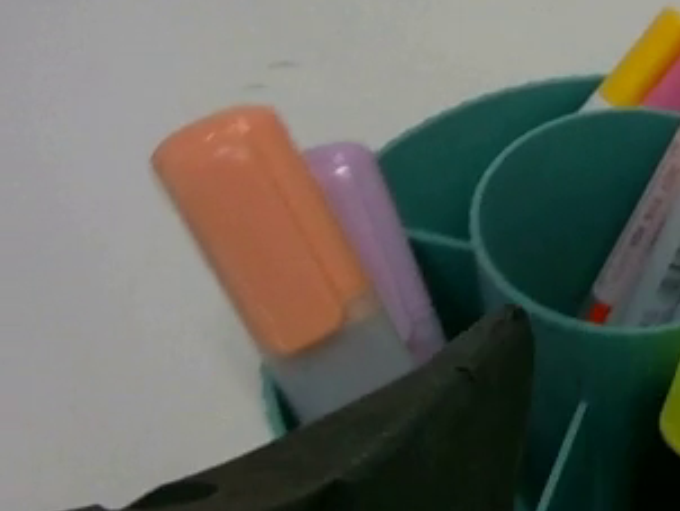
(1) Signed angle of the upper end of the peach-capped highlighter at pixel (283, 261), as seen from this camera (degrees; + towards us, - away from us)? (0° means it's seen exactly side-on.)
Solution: -1
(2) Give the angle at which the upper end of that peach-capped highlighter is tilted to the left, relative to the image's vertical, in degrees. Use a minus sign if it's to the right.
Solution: 28
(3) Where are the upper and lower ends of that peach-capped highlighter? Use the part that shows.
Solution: (207, 116) and (356, 398)
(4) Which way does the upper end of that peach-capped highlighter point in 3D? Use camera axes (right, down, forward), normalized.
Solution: (-0.44, -0.90, 0.00)
